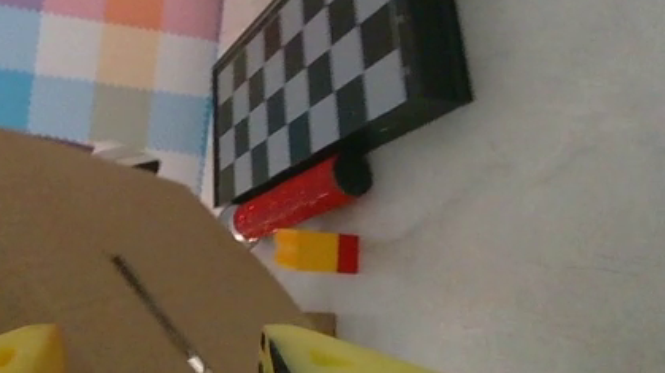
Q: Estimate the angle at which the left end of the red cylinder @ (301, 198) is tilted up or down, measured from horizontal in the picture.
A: down by 23°
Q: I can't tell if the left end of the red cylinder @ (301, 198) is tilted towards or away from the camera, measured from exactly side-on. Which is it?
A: away
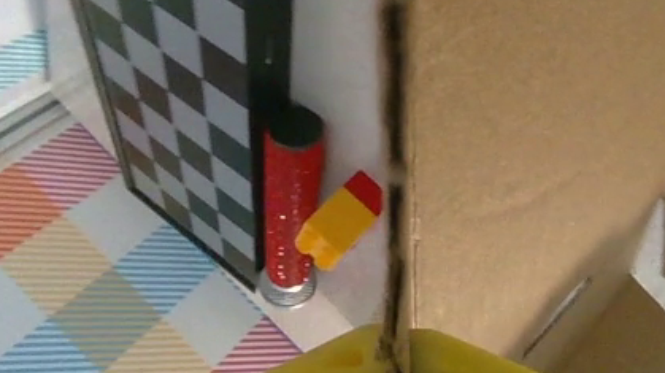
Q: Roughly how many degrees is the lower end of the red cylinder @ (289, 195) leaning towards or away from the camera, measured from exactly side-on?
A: away by 53°
